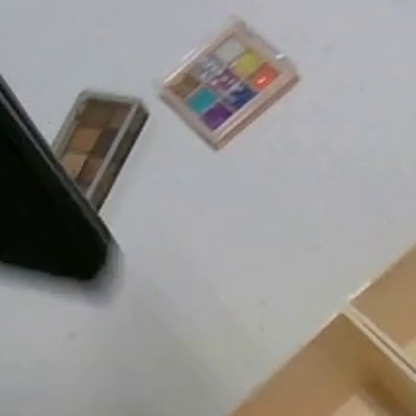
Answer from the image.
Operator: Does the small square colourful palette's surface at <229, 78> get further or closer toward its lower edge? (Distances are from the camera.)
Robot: closer
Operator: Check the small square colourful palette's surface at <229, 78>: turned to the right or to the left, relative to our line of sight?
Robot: left
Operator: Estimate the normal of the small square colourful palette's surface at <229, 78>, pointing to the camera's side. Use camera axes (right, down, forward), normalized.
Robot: x=-0.39, y=-0.58, z=-0.71
